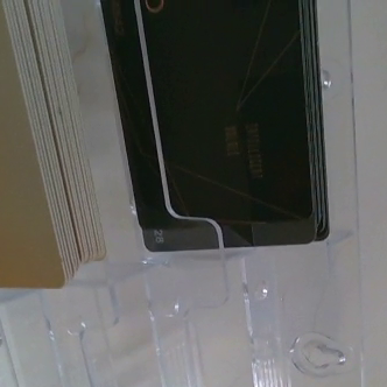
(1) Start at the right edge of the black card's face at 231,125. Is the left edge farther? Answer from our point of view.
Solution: yes
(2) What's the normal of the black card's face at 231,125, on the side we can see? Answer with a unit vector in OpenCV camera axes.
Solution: x=-0.39, y=0.10, z=-0.92
